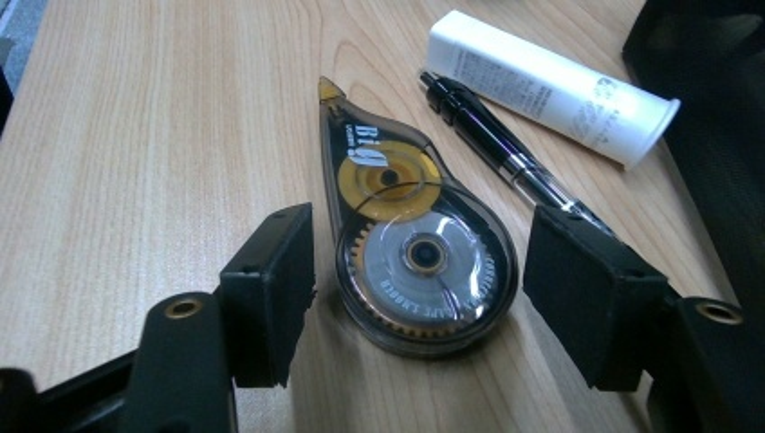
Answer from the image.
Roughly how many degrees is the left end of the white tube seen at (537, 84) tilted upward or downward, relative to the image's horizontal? 24 deg upward
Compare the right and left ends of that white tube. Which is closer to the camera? the right end
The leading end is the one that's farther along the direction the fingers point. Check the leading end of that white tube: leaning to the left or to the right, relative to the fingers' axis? to the left
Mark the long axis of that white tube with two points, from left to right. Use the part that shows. (428, 36) and (658, 137)
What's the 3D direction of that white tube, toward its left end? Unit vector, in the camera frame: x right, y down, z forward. [-0.80, -0.51, 0.32]
